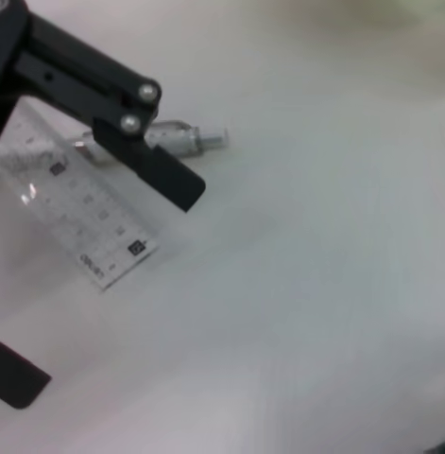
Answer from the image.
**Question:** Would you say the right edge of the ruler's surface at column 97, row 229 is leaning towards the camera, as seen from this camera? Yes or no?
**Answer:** Yes.

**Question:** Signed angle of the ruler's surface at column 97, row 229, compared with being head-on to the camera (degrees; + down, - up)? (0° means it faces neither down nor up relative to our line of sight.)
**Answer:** -38

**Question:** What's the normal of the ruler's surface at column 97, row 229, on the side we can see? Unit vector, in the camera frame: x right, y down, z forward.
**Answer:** x=-0.25, y=-0.57, z=-0.79

